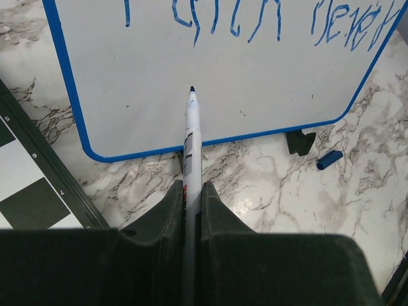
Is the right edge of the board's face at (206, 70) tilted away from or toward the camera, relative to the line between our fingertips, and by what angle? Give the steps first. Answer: Normal (right, down, forward): (0.37, 0.62, -0.69)
Line between the fingertips: (1.00, 0.00, -0.01)
Result: Away by 22°
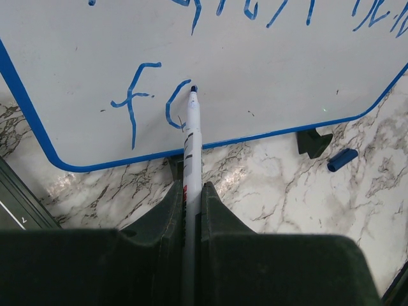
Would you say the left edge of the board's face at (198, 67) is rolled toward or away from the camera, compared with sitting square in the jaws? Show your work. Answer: Normal (right, down, forward): (0.35, 0.73, -0.58)
Line between the fingertips: (1.00, 0.00, -0.01)
Result: Toward
